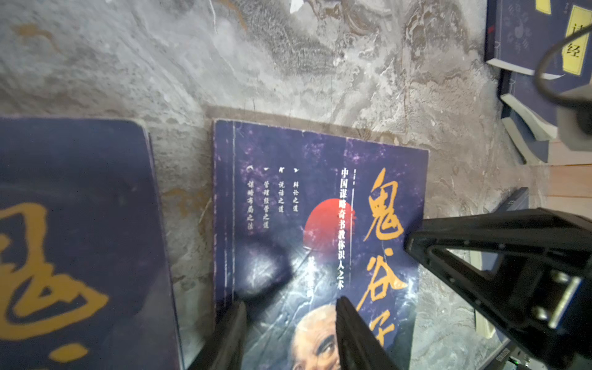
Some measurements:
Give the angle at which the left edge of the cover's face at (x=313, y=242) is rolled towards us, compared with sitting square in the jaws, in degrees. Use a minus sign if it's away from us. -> 28
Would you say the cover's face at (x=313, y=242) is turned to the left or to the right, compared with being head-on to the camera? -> right
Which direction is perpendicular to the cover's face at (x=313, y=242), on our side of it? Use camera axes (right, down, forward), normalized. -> x=0.49, y=0.07, z=-0.87
